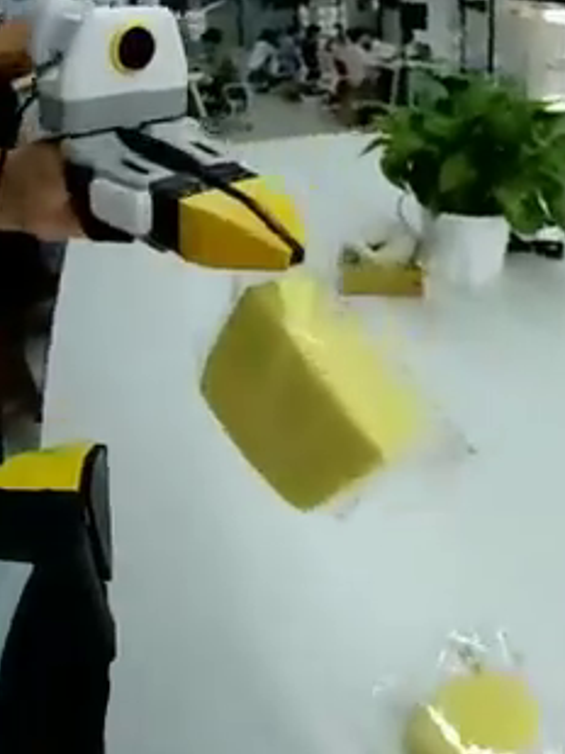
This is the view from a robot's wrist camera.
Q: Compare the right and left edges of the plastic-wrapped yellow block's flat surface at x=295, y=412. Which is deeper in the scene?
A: Left
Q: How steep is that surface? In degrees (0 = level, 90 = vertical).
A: 74°
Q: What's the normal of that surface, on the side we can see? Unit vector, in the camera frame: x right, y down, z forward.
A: (-0.66, 0.25, -0.71)
